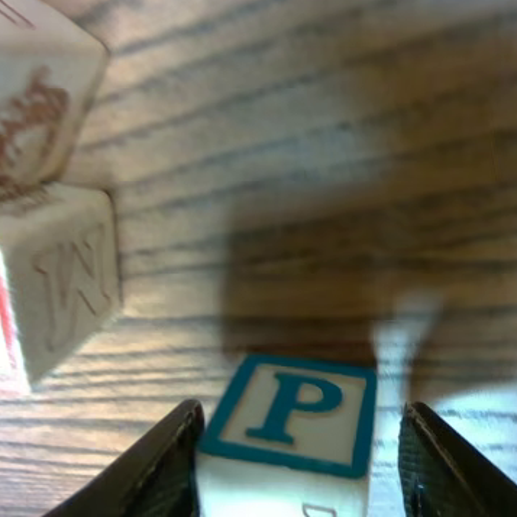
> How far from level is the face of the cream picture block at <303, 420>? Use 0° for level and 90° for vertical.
89 degrees.
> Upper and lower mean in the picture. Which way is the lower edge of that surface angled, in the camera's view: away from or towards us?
Towards.
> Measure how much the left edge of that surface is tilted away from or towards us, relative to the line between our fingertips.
Towards by 2 degrees.
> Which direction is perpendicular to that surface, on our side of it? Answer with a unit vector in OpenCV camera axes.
(0.00, -0.91, -0.41)
